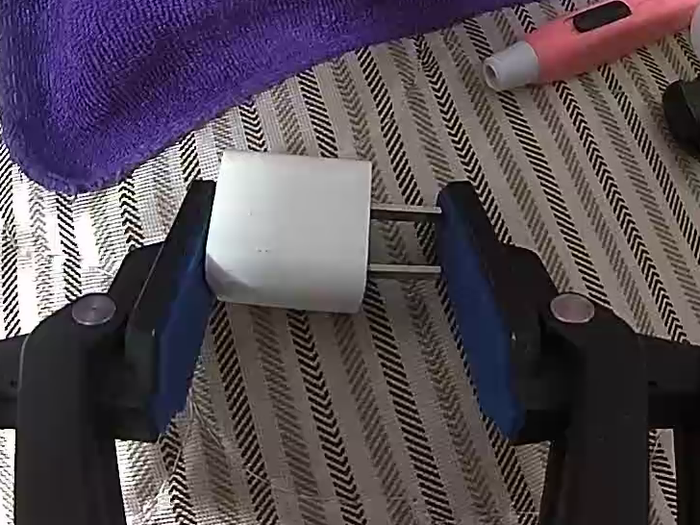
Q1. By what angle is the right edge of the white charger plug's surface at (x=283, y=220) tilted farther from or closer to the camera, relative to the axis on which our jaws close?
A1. Closer by 1 deg

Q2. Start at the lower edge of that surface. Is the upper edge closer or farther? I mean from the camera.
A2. Farther

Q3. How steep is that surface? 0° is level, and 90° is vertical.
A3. 3 deg

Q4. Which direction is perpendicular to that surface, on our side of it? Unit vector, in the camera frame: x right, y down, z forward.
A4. [0.03, -0.21, -0.98]

